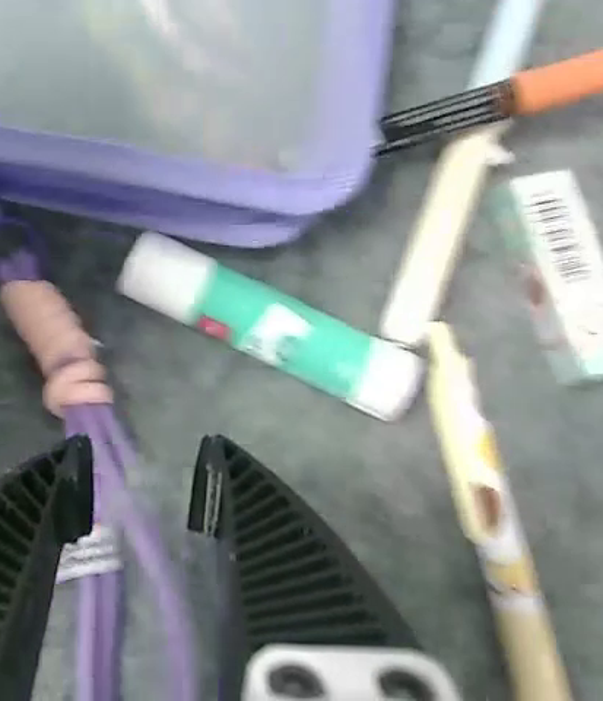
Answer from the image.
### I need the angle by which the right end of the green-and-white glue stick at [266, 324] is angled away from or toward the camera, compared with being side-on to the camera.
away by 3°

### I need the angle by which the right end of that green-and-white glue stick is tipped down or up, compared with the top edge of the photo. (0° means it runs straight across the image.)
down by 26°

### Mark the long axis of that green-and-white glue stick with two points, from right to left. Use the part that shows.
[414, 395] and [128, 256]

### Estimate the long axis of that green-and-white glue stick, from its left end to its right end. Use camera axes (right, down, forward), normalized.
[0.89, 0.45, 0.11]

